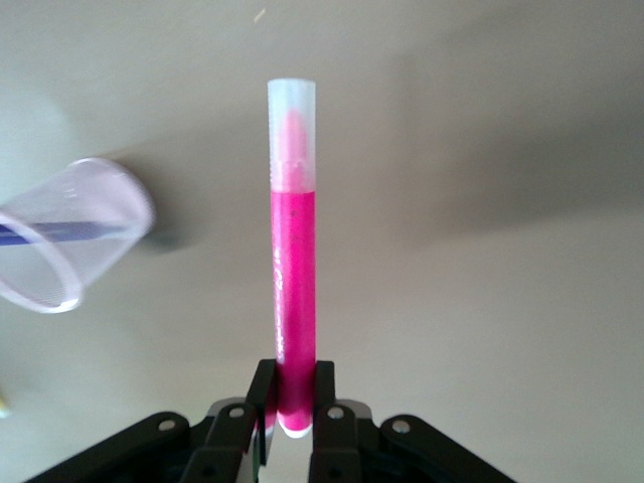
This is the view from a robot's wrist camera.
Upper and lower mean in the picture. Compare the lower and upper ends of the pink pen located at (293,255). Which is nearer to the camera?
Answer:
Upper
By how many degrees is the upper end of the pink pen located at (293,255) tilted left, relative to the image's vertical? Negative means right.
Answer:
1
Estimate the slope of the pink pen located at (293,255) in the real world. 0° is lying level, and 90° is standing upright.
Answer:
23°
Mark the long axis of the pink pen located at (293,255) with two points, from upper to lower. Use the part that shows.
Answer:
(292,79) and (296,437)
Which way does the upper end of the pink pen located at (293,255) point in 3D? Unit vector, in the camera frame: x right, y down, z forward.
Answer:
(0.00, -0.98, -0.21)
